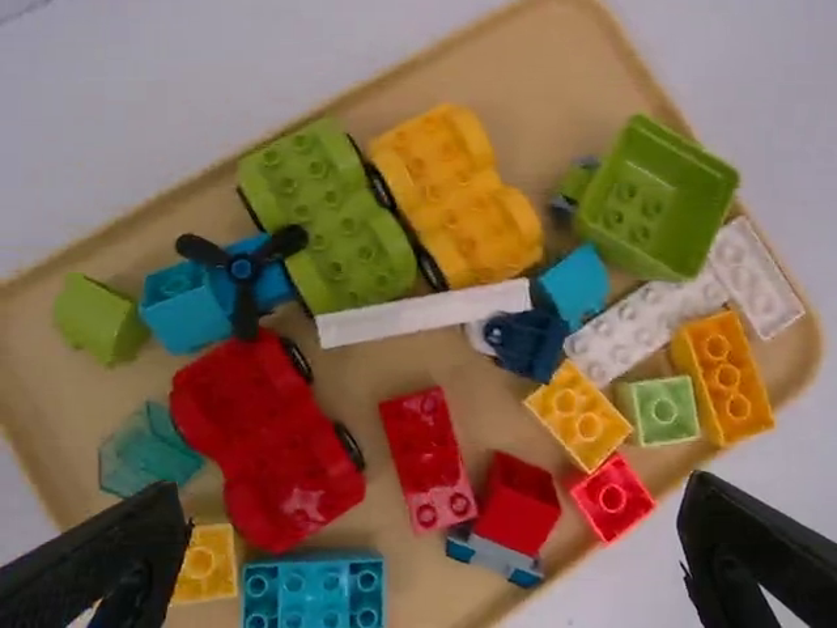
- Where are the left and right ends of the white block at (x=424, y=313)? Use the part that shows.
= (x=318, y=335) and (x=530, y=292)
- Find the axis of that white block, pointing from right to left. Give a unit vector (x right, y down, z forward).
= x=-0.97, y=0.20, z=-0.10
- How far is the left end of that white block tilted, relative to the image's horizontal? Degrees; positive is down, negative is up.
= 11
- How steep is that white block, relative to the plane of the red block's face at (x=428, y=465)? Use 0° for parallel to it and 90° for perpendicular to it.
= 3 degrees
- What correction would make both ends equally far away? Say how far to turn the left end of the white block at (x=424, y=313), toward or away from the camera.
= turn it 7 degrees away from the camera
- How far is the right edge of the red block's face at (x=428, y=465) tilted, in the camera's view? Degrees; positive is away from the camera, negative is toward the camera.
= 3
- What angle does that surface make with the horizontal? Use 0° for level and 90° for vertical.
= 4 degrees
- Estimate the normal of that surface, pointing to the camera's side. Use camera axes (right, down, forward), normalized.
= x=0.03, y=-0.09, z=-0.99
